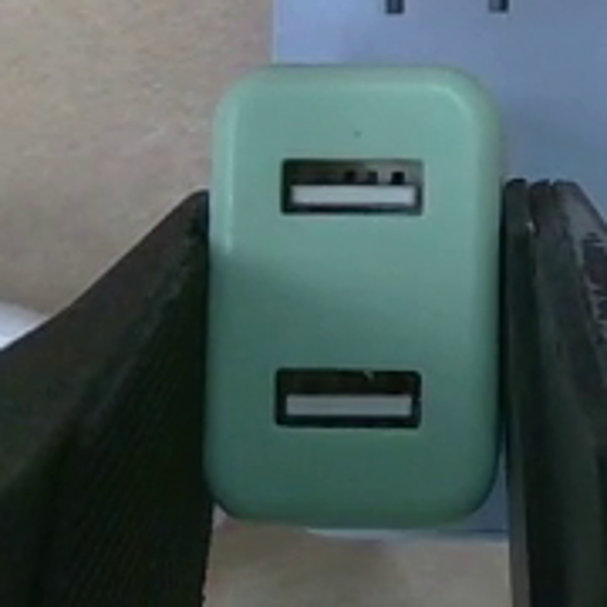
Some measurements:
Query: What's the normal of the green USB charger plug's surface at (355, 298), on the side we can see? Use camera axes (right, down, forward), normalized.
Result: x=-0.20, y=0.06, z=-0.98
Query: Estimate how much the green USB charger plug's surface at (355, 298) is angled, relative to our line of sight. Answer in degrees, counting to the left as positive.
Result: 10
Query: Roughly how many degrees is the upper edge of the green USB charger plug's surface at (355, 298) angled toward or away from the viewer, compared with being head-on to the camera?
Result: 3° toward
